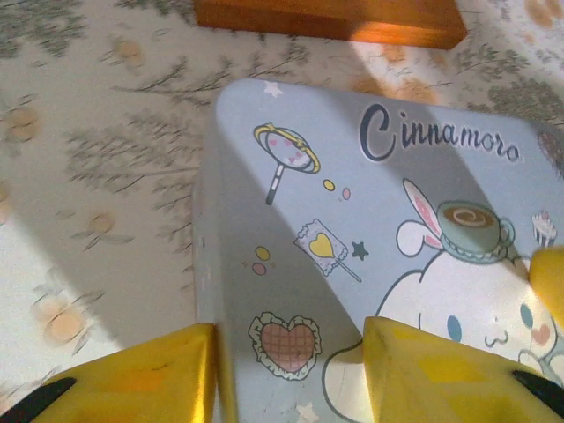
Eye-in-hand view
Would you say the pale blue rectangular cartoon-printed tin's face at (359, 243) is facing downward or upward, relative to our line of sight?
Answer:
upward
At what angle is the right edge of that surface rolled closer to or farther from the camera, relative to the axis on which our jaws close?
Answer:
21° farther from the camera
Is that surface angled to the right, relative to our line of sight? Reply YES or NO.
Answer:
YES
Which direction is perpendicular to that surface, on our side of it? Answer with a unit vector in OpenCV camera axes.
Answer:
x=0.34, y=-0.30, z=-0.89
